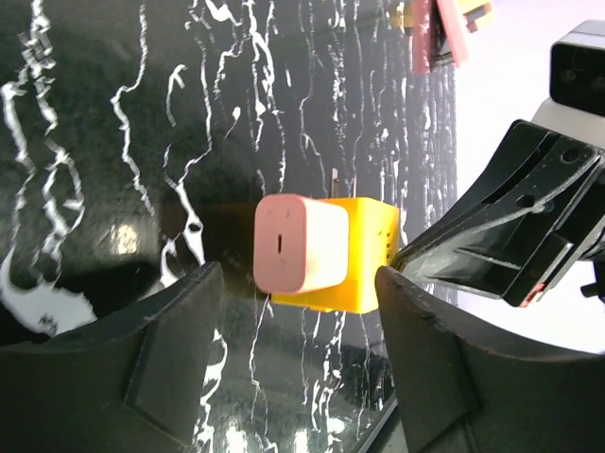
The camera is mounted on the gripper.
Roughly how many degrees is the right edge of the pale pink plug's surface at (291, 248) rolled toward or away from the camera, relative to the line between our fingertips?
29° toward.
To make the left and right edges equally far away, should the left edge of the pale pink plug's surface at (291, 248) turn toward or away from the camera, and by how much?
Turn it 31° toward the camera.
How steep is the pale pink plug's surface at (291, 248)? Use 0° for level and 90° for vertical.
88°.
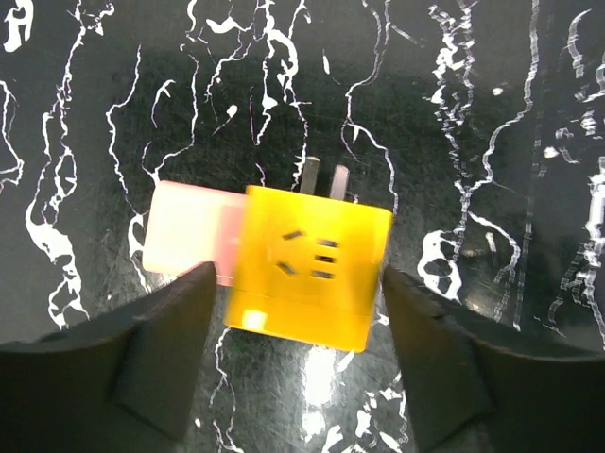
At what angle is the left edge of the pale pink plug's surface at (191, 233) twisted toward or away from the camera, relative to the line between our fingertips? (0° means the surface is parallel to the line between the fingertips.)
2° toward.
